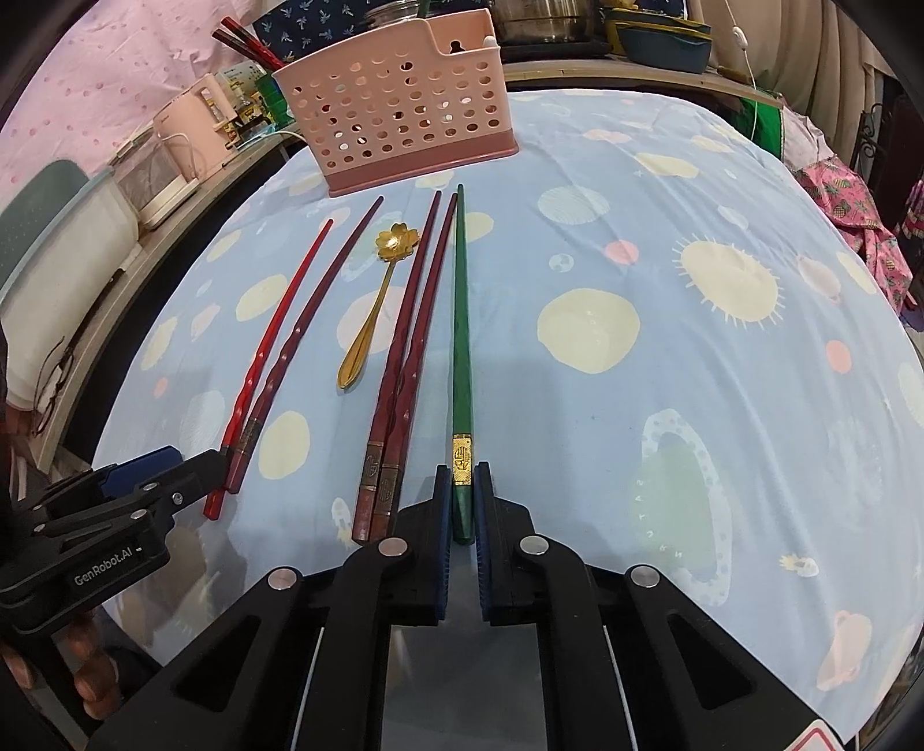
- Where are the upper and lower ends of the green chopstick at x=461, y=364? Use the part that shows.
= x=460, y=185 and x=463, y=545
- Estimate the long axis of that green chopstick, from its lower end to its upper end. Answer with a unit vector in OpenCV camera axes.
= x=-0.01, y=-0.82, z=0.57
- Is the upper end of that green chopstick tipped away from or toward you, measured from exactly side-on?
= Away
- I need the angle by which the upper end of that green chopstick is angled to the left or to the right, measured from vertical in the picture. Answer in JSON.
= {"direction": "left", "degrees": 1}
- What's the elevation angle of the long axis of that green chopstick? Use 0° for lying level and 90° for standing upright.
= 1°
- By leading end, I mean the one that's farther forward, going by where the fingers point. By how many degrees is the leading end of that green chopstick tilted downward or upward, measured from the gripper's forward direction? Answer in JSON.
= {"direction": "up", "degrees": 42}
